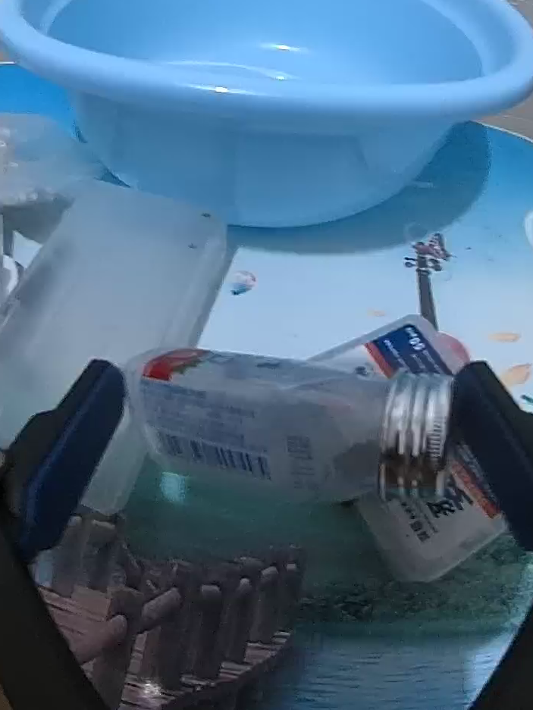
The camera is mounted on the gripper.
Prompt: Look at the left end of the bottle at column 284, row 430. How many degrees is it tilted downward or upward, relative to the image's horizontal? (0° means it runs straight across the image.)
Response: 9° up

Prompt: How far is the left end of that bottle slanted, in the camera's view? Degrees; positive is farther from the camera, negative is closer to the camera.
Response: 18

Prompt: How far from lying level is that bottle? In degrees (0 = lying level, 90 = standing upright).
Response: 18°

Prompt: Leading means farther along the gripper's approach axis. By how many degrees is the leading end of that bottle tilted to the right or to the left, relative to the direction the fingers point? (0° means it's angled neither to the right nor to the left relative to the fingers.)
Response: 72° left

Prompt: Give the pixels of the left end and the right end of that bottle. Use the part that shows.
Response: column 120, row 396 and column 450, row 447

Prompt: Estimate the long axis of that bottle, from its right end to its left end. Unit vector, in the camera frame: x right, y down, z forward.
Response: (-0.94, -0.11, 0.33)

